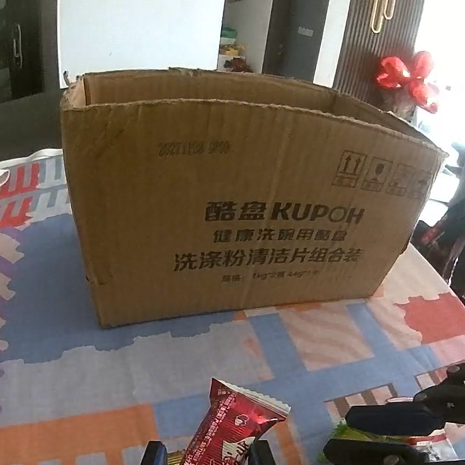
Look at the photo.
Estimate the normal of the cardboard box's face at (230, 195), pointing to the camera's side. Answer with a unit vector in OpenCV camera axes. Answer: [0.28, 0.58, -0.76]
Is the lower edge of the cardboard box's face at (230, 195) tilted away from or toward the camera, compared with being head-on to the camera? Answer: away from the camera
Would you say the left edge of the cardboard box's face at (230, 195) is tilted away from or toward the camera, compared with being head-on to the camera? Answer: toward the camera
